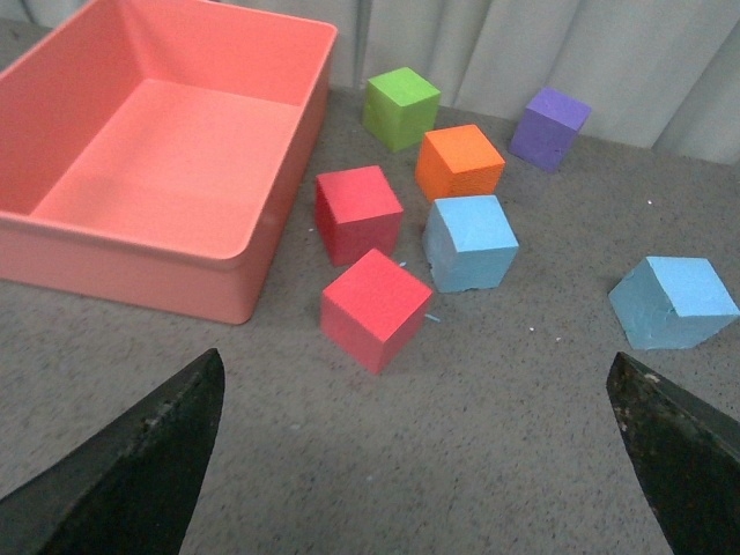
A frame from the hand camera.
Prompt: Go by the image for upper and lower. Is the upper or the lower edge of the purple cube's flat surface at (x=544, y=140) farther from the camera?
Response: lower

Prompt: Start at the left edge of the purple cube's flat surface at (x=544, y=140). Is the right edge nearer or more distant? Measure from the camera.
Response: nearer

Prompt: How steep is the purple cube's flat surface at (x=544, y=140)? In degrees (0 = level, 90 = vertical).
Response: 89 degrees

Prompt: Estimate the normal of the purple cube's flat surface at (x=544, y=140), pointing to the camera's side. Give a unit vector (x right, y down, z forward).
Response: x=-0.58, y=0.61, z=-0.54

